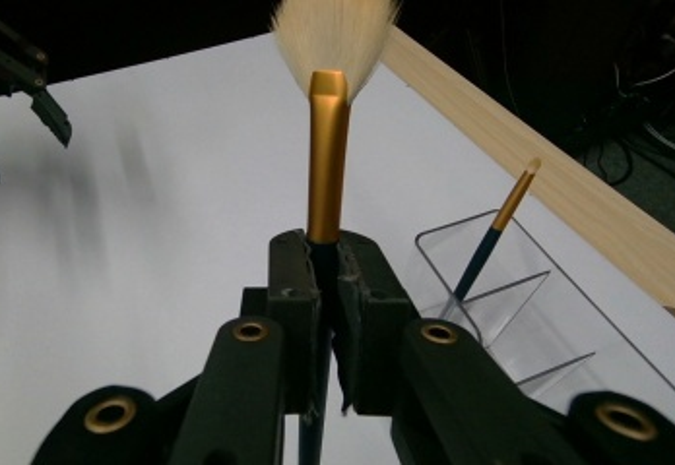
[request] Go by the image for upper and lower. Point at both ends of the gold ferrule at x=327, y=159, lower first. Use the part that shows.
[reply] x=323, y=243 and x=330, y=70
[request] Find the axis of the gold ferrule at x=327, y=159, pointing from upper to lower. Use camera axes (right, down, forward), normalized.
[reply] (-0.05, 0.92, 0.40)
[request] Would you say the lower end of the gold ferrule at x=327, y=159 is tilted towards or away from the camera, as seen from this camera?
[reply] Away from the camera.
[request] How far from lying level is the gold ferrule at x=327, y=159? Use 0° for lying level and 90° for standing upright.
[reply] 62 degrees.
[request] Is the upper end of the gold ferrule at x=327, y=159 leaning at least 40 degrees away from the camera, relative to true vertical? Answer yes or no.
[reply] No.
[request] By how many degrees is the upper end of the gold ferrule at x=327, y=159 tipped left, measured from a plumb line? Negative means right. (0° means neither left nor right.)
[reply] 1
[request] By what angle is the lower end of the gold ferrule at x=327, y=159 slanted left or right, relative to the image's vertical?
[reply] 2 degrees left.
